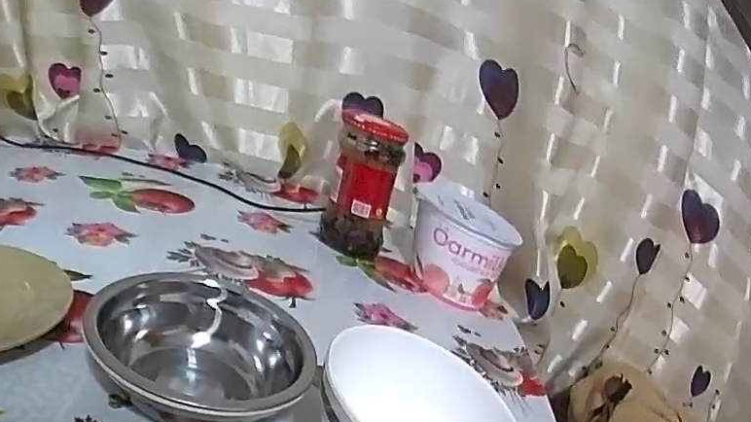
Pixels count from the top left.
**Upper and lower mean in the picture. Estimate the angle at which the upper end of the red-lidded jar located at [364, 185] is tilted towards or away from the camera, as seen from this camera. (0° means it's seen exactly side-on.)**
15° towards the camera.

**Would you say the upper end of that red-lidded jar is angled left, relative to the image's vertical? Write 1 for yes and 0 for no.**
0

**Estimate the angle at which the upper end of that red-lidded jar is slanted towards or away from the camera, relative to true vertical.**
1° towards the camera.

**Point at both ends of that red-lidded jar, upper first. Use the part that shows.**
[378, 115] and [346, 254]

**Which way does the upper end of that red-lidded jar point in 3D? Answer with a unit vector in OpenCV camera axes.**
(0.30, -0.91, -0.29)

